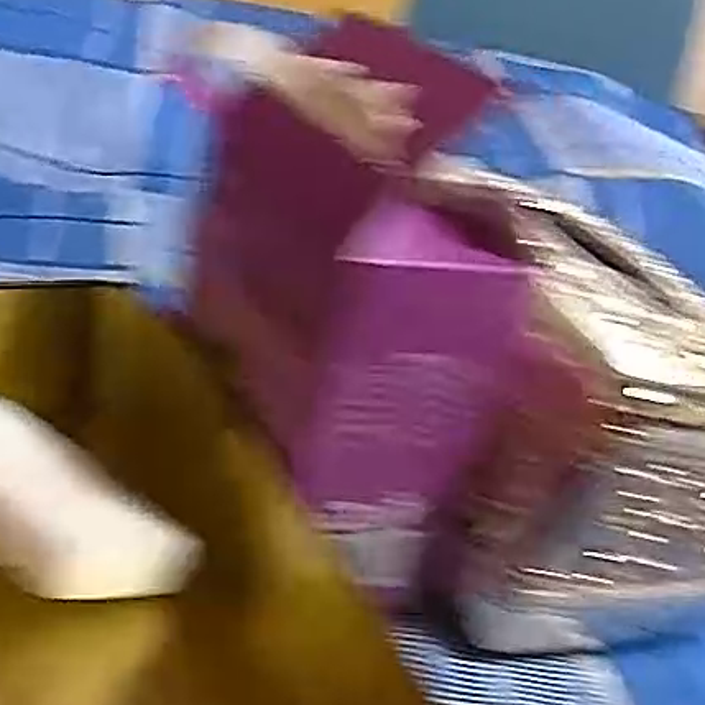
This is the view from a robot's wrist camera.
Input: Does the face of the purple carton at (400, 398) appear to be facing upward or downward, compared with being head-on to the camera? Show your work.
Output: Normal (right, down, forward): (0.46, 0.48, -0.75)
Result: Downward.
